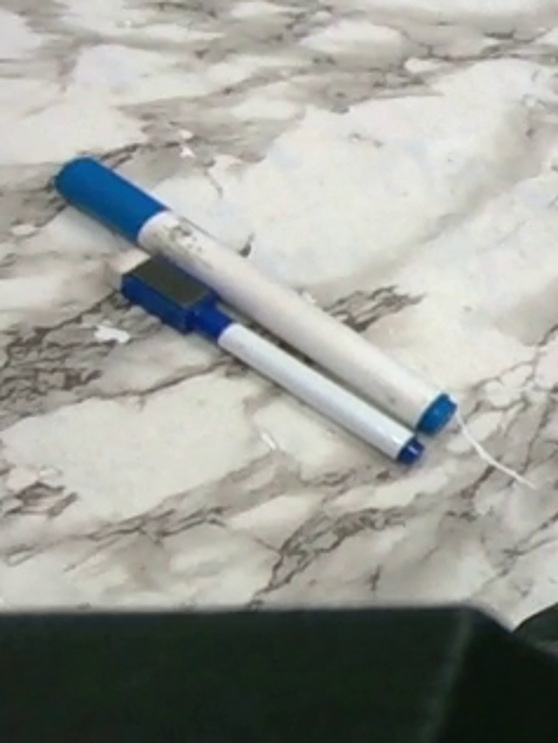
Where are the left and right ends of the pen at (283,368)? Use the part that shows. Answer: (129,269) and (419,457)
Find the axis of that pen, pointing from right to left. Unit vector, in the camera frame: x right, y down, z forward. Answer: [-0.75, -0.57, 0.32]
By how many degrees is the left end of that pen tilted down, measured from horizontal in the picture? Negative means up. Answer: -33
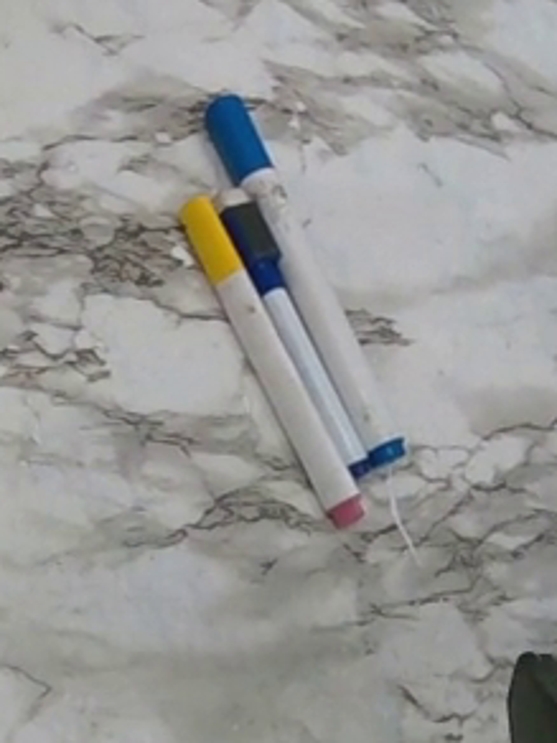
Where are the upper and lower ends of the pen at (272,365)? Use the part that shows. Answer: (189,200) and (352,524)
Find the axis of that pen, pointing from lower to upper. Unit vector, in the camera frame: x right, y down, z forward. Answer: [-0.44, -0.87, 0.24]
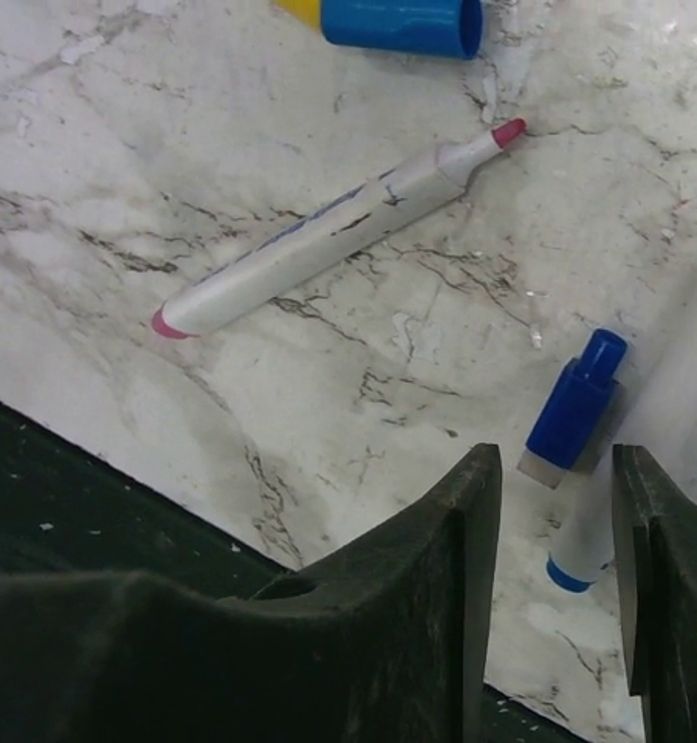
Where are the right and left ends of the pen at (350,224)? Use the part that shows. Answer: (524,123) and (159,335)
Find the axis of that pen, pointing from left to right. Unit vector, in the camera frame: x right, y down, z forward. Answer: [0.73, -0.39, -0.56]
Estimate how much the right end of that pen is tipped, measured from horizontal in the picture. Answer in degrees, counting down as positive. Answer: -30
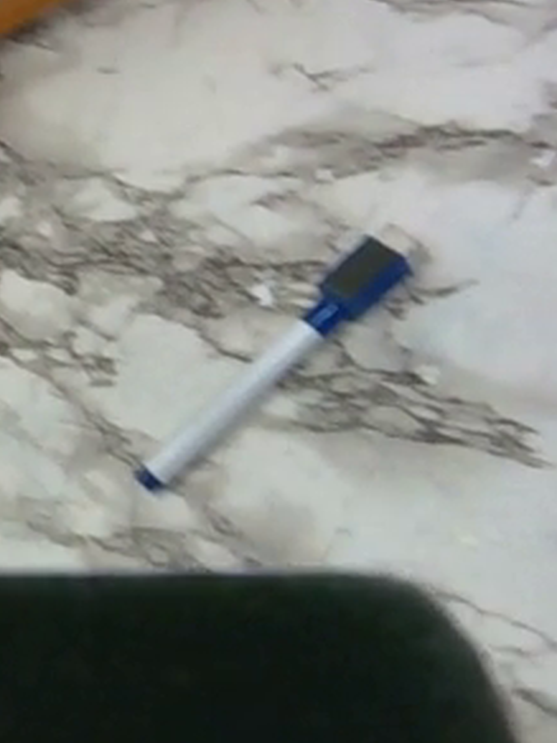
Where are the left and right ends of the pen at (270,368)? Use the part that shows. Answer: (145,489) and (403,239)
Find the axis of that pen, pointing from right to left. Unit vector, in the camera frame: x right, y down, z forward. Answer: [-0.68, 0.73, -0.06]
